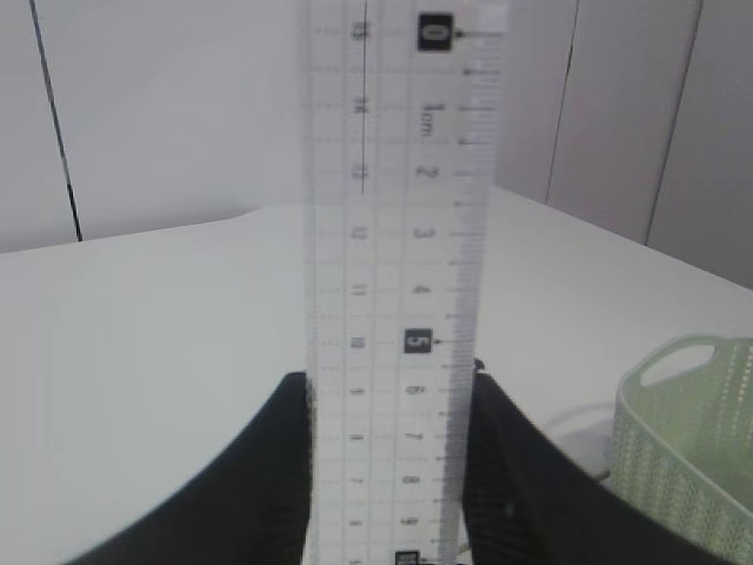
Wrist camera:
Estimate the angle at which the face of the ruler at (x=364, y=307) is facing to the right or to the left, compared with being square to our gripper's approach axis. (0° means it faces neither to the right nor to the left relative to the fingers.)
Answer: 4 degrees to the left
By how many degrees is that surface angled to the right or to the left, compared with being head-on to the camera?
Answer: 7 degrees to the left
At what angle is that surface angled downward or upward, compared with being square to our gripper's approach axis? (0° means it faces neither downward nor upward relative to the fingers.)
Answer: 0 degrees
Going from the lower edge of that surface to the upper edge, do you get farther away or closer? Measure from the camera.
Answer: closer
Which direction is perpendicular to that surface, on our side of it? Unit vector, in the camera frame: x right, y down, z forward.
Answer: [-0.08, 0.39, -0.92]
